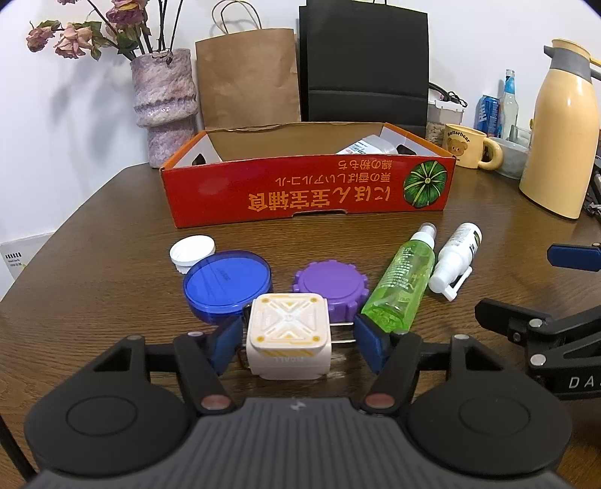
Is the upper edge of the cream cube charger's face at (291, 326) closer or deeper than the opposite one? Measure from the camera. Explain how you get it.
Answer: Normal (right, down, forward): x=-0.05, y=-0.86, z=-0.52
Result: deeper
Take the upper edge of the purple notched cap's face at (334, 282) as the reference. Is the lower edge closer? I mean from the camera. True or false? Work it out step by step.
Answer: Normal (right, down, forward): x=-0.05, y=-0.84, z=-0.54
Result: true
